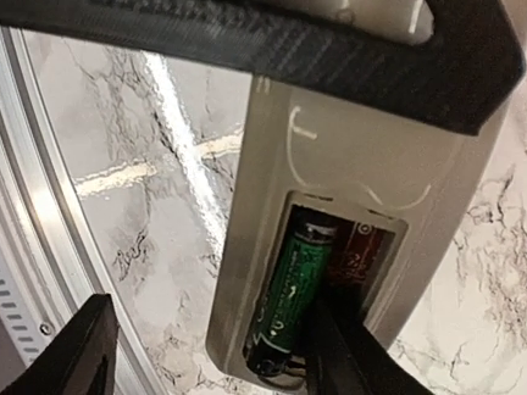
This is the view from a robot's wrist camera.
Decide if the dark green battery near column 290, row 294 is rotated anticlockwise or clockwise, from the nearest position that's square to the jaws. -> clockwise
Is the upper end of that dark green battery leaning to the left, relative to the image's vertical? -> no
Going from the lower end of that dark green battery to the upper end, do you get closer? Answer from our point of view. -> yes
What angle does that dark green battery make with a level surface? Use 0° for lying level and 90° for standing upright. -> 8°
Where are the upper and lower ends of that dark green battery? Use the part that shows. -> column 317, row 211 and column 258, row 375
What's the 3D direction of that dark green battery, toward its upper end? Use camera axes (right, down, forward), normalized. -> (0.21, -0.87, -0.45)
